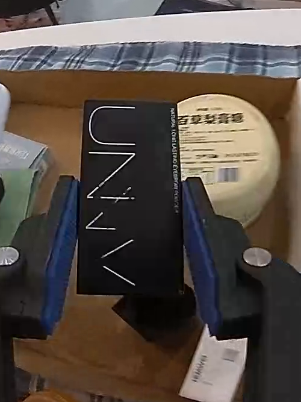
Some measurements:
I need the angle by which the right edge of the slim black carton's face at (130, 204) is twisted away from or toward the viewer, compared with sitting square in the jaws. 0 degrees
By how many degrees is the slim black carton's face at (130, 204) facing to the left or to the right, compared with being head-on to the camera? right by 1 degree
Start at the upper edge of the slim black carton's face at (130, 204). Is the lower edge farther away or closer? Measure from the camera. closer
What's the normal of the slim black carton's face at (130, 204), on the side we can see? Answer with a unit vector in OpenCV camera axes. [0.06, -0.21, -0.98]
